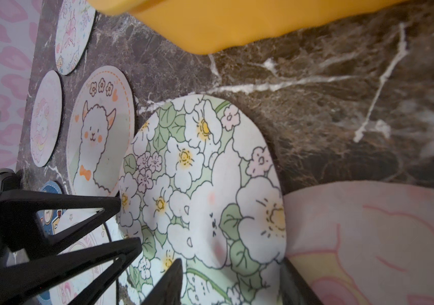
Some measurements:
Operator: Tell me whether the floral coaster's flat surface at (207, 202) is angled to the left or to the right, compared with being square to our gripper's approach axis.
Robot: Left.
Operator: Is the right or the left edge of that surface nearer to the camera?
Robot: Right.
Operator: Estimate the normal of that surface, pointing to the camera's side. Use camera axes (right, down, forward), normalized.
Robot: (-0.57, -0.09, -0.81)
